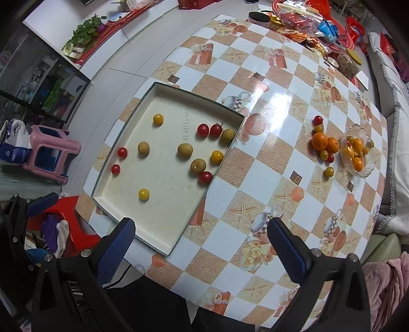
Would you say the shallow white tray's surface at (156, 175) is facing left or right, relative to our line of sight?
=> Left
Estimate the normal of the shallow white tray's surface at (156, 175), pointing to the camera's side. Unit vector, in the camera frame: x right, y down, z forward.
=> [-0.08, -0.15, -0.99]
